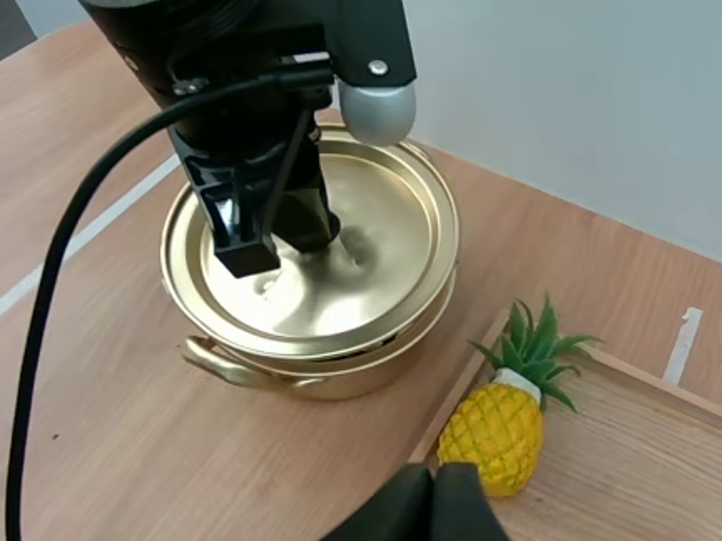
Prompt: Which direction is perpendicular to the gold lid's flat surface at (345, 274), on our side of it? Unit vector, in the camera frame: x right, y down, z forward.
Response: [-0.20, -0.55, -0.81]

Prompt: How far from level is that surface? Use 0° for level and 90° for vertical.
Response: 8°

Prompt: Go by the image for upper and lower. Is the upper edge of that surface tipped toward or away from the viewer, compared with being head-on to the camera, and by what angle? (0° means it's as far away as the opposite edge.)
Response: 34° away from the viewer

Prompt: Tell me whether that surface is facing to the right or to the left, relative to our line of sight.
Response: To the left

